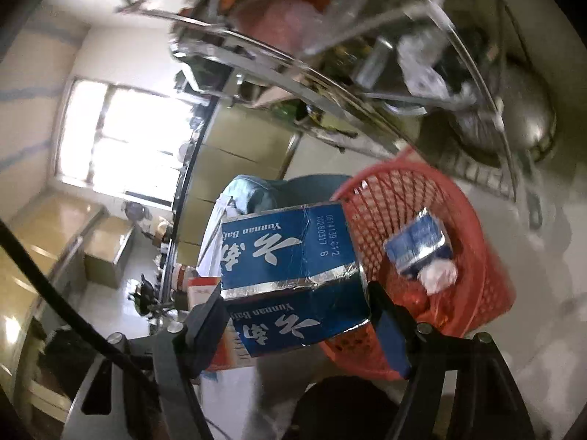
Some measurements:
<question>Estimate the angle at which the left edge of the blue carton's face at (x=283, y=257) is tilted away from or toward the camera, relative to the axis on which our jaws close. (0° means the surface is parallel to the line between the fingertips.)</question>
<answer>Away from the camera by 4°</answer>
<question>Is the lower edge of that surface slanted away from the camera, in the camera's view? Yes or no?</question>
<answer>No</answer>
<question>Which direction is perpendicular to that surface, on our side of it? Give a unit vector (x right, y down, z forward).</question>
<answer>[-0.08, -0.57, -0.82]</answer>
